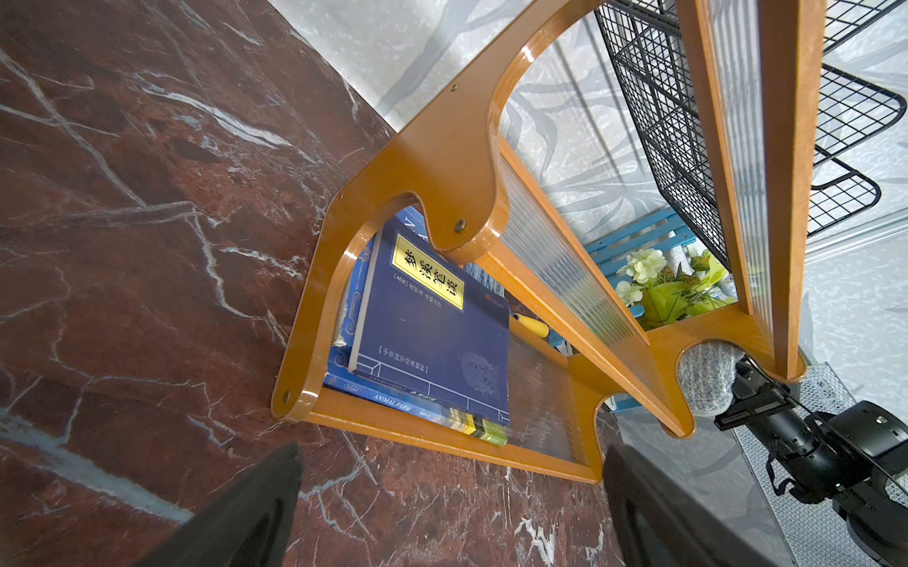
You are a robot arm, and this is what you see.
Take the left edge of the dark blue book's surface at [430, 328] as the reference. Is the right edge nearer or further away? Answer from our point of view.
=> Further away.
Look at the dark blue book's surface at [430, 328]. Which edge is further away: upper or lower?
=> Upper.
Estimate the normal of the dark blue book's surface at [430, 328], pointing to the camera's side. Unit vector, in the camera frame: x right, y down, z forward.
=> x=0.76, y=-0.32, z=-0.56
